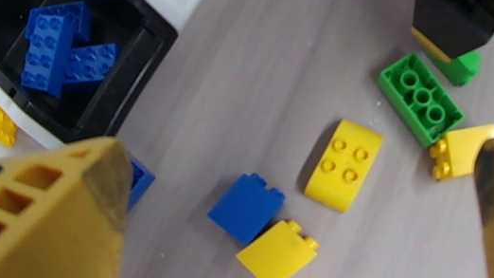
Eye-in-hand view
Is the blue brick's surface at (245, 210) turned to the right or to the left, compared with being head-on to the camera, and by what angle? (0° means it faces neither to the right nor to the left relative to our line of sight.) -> 9° left
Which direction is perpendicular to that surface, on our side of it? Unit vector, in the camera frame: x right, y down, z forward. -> x=-0.14, y=-0.23, z=-0.96
